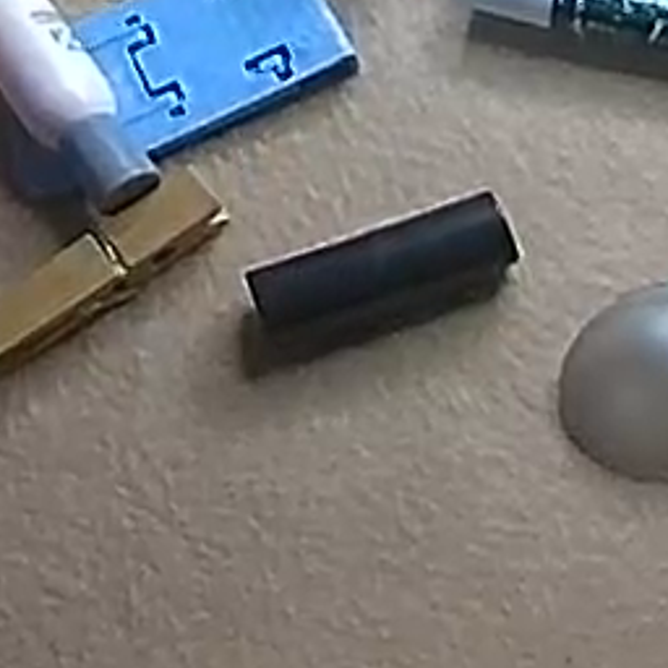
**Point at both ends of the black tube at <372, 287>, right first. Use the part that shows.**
<513, 232> and <229, 338>

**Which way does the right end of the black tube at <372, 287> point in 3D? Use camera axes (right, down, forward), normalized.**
[0.92, -0.38, -0.08]

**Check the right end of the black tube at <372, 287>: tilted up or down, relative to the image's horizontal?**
Up

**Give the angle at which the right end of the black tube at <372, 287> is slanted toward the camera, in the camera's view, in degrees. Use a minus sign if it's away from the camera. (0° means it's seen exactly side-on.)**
3

